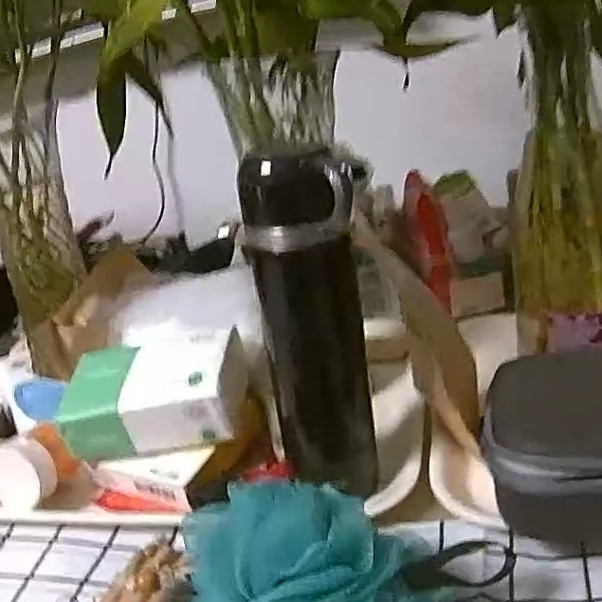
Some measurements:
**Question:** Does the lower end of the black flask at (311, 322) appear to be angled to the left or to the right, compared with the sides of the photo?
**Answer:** right

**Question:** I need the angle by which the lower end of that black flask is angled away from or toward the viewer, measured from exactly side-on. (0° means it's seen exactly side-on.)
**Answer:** away by 26 deg

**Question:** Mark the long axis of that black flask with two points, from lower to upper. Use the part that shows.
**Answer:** (341, 502) and (279, 143)

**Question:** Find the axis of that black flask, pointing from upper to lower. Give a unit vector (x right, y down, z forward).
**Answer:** x=0.16, y=0.91, z=0.38

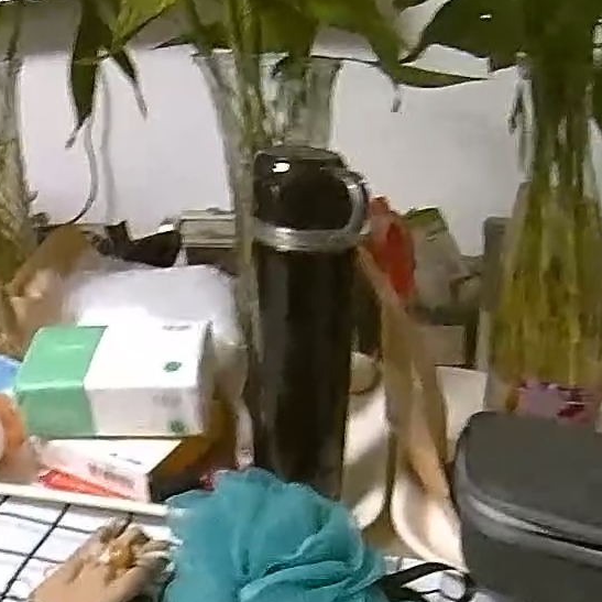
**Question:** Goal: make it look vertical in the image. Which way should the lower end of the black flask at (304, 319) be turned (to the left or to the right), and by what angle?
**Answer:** turn it right by 2 deg

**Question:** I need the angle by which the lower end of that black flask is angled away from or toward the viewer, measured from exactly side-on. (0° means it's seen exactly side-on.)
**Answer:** away by 23 deg

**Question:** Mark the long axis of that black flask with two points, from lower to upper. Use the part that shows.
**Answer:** (293, 494) and (303, 145)

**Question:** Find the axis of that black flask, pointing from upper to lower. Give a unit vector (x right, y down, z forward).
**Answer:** x=-0.06, y=0.93, z=0.35

